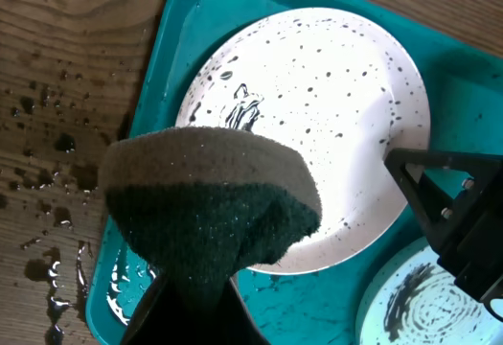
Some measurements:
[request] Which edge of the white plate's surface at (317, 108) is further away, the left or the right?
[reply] Right
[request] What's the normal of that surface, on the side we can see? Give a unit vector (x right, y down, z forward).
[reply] [0.29, 0.27, -0.92]
